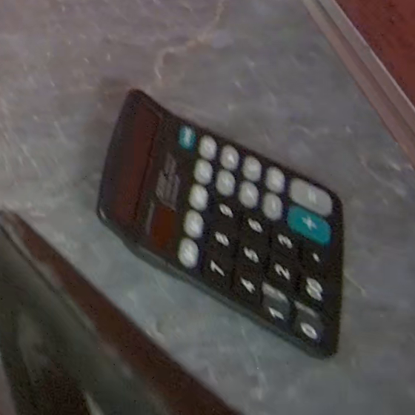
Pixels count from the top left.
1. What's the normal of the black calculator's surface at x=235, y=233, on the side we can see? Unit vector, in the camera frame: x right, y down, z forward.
x=0.46, y=-0.34, z=-0.82
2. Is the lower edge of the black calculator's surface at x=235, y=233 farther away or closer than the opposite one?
Closer
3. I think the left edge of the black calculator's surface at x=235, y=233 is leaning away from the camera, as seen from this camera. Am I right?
No
